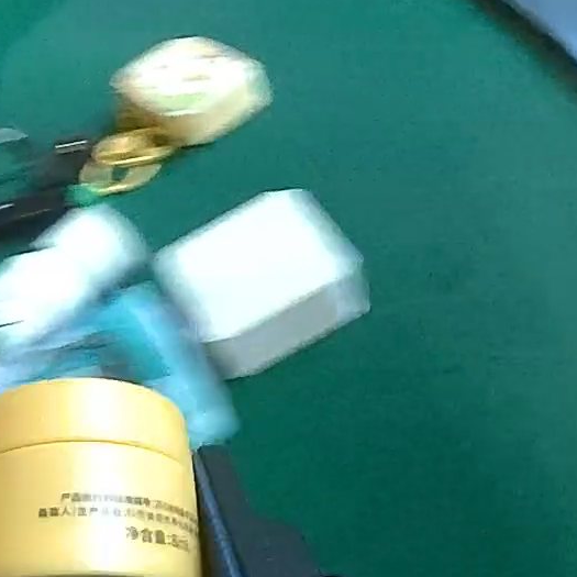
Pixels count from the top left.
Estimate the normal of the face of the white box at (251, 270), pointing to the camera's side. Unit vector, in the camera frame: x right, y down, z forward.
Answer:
[-0.18, -0.58, -0.79]
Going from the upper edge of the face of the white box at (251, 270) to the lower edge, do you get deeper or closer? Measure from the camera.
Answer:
Closer
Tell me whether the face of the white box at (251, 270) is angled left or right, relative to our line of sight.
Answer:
Left
